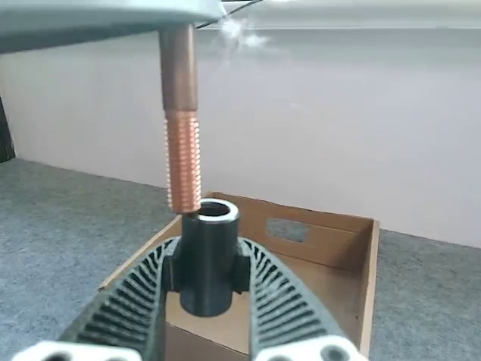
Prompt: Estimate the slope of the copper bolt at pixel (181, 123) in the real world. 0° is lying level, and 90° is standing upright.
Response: 75 degrees

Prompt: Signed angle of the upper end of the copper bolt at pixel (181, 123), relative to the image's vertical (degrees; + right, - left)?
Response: -1

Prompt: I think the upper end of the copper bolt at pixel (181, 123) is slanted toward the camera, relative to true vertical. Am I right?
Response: no

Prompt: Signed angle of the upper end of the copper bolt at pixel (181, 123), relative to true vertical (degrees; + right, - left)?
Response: 3

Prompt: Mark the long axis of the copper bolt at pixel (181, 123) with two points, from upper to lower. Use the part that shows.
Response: (178, 24) and (183, 213)

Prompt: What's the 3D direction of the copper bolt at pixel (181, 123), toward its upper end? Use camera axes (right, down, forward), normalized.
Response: (0.00, -0.99, -0.14)

